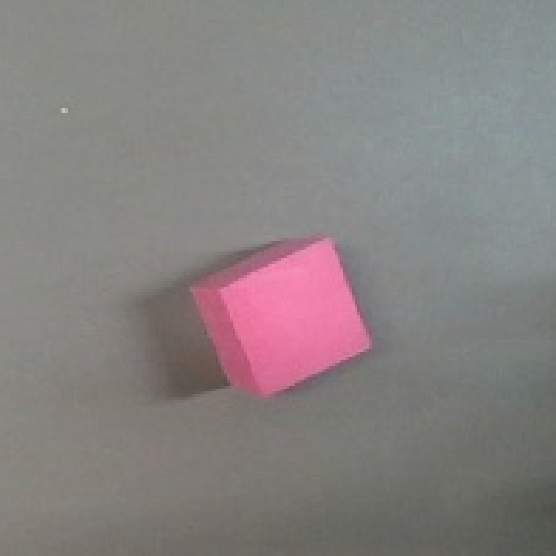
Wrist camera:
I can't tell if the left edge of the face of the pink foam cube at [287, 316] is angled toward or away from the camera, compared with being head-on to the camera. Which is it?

Toward

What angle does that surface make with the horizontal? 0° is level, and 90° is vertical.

4 deg

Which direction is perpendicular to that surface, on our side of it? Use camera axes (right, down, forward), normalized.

x=0.24, y=-0.01, z=-0.97

